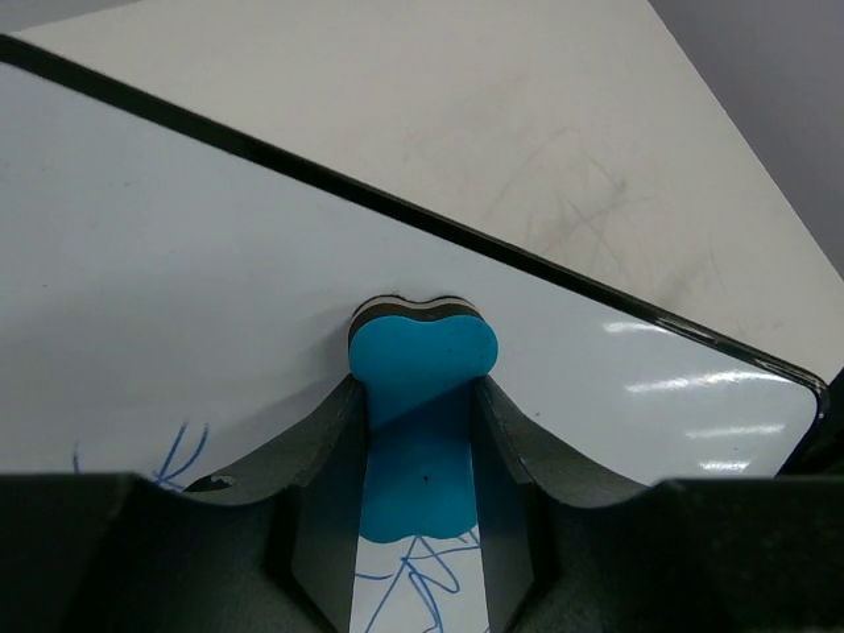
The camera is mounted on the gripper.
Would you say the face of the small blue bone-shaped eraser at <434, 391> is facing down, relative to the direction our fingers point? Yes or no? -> no
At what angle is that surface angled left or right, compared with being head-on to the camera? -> right by 6°
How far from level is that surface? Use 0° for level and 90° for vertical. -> 41°
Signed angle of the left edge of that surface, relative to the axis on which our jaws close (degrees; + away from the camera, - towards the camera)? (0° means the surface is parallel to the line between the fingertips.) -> -4
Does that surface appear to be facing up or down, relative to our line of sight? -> down
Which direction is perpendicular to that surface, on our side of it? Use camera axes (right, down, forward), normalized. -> [0.07, 0.34, -0.94]
